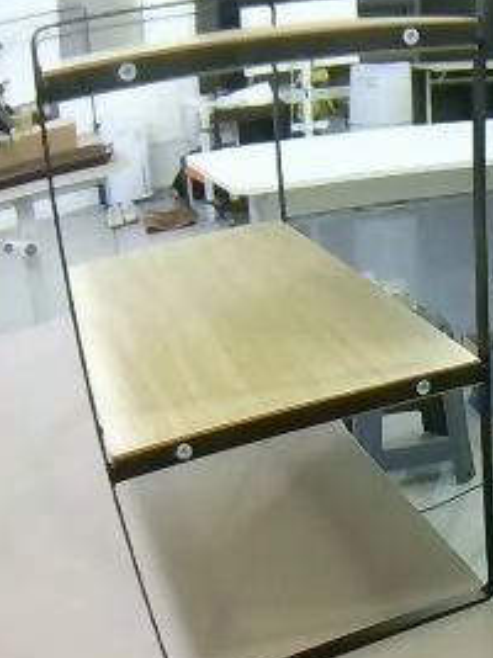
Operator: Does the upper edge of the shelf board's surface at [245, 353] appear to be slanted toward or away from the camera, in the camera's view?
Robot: away from the camera
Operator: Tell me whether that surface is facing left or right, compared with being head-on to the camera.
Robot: left
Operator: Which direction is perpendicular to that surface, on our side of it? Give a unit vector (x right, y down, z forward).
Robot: x=-0.13, y=-0.93, z=-0.34
